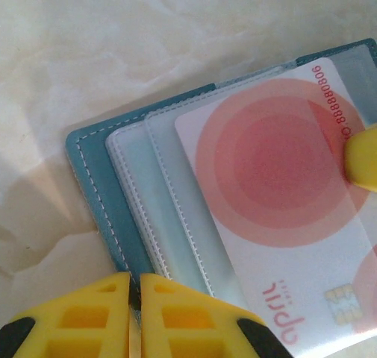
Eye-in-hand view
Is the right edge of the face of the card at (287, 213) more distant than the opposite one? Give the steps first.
Normal (right, down, forward): x=0.20, y=-0.07, z=-0.98
Result: Yes.
